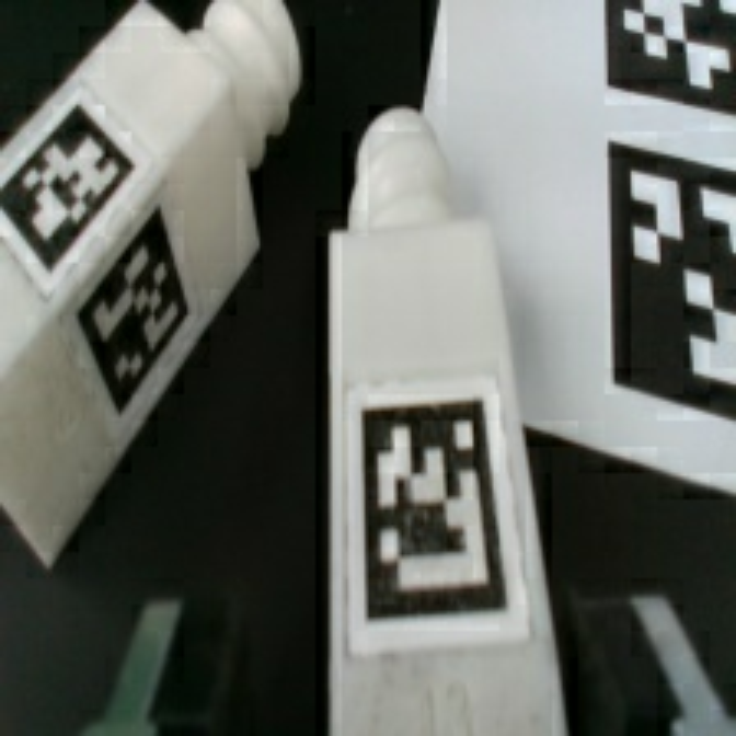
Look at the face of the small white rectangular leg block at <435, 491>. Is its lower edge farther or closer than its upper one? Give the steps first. Normal (right, down, forward): (-0.04, -0.59, -0.81)
Result: closer
